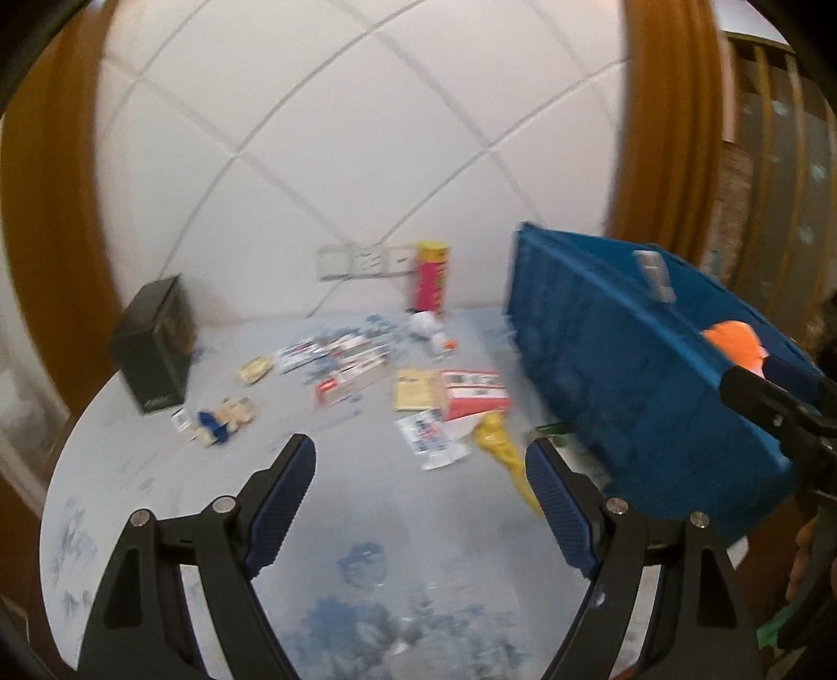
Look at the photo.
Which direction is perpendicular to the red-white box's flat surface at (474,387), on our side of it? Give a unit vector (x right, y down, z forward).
[0.21, -0.80, -0.56]

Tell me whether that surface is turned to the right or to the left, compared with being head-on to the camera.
right

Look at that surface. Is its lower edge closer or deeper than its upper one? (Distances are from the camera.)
closer

